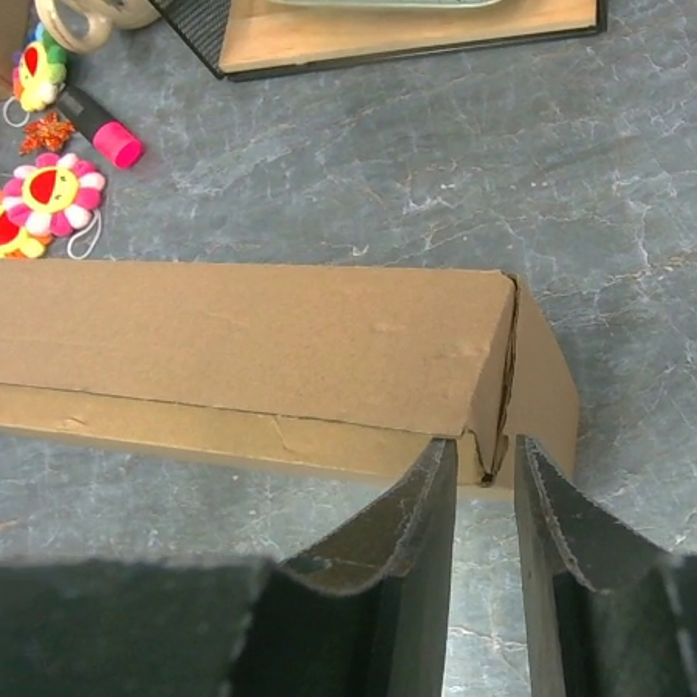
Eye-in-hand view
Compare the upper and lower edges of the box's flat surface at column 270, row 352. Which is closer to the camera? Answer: the lower edge
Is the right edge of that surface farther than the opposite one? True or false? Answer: false
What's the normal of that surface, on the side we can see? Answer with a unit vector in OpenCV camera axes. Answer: (-0.39, -0.51, -0.76)
